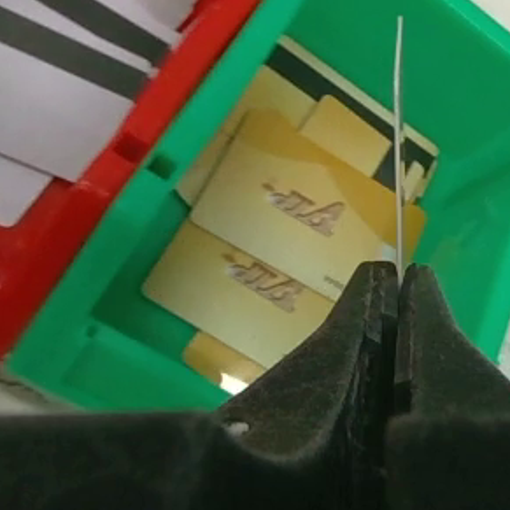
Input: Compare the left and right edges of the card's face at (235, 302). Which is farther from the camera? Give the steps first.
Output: Normal (right, down, forward): (0.29, -0.19, -0.94)
Result: Right
